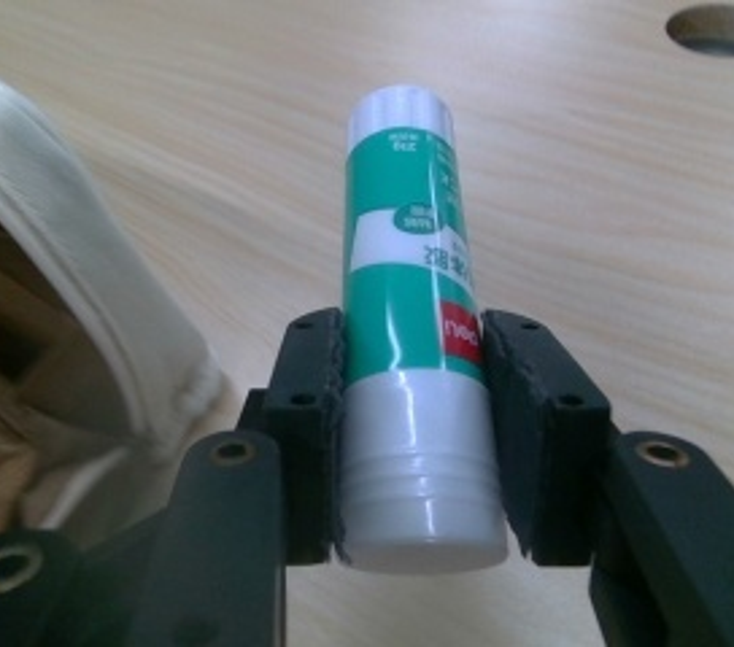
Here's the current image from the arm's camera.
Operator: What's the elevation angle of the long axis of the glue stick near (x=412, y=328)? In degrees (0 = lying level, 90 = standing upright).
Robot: 2 degrees.
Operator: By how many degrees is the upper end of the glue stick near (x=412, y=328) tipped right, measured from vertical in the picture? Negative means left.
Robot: -2
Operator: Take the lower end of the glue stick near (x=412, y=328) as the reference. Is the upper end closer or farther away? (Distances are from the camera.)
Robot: Farther away.
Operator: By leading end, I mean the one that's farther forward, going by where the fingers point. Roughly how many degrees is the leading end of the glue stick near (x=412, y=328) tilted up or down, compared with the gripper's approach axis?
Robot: 39 degrees up.
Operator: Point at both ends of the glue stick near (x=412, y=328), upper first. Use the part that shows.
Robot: (x=403, y=86) and (x=419, y=572)
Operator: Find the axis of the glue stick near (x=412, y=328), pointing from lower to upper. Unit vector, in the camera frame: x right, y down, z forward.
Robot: [0.01, -0.83, 0.55]
